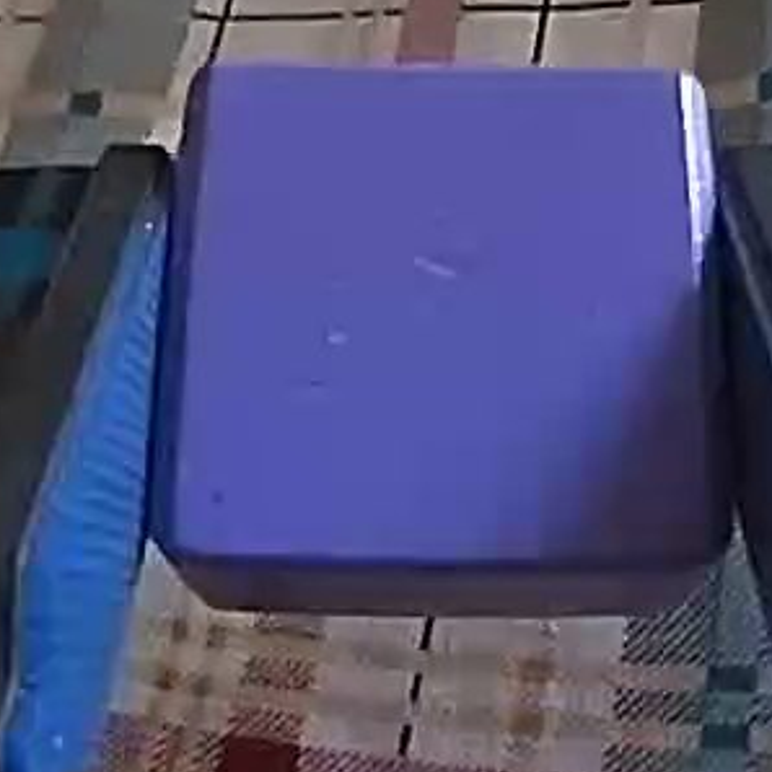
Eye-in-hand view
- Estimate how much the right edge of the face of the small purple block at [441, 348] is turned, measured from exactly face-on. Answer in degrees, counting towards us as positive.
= 2
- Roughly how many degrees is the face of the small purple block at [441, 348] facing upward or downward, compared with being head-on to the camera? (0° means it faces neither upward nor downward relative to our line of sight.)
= up by 18°
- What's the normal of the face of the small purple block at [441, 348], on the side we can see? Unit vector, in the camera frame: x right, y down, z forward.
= [-0.06, -0.29, -0.96]
